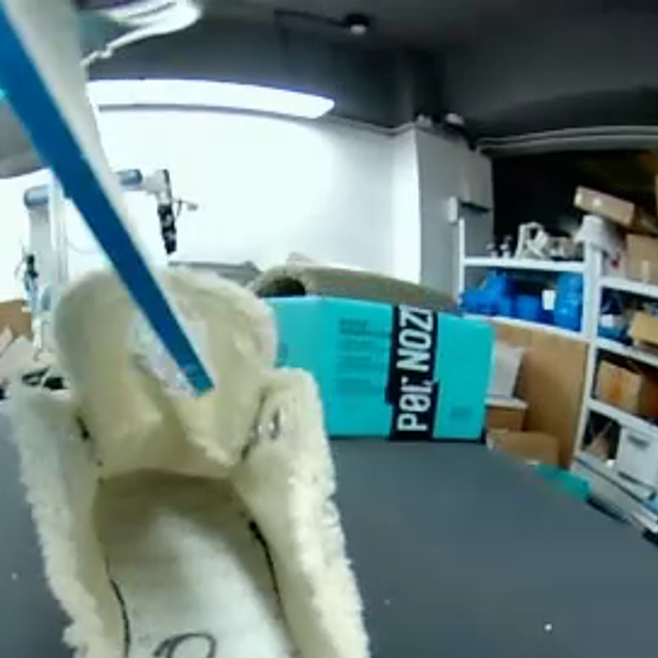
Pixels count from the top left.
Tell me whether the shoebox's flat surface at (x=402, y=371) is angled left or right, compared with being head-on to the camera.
right

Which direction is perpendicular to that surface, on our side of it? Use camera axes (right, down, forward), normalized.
[0.43, 0.05, -0.90]

